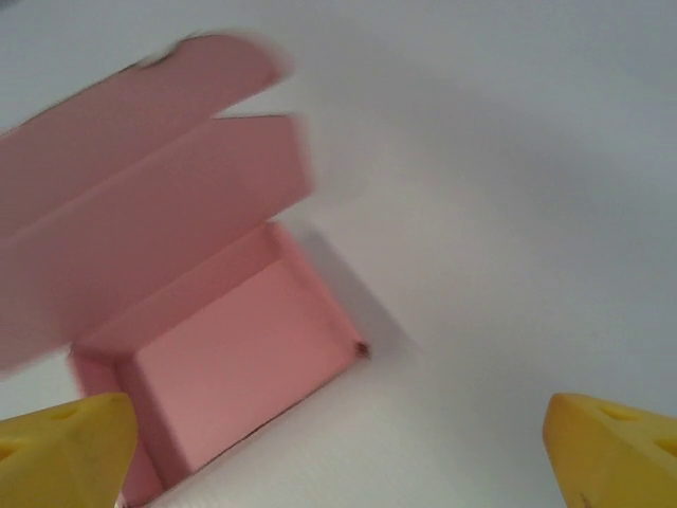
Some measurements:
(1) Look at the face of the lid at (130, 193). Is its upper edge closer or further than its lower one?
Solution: closer
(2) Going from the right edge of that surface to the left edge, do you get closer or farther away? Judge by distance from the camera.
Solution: closer
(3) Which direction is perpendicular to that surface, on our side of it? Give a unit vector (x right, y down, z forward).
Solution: x=0.56, y=0.70, z=-0.43
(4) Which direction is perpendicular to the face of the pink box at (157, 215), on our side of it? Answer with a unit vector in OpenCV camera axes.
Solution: x=0.57, y=0.71, z=-0.42
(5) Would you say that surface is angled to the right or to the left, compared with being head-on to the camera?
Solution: right
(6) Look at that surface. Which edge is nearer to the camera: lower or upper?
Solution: upper
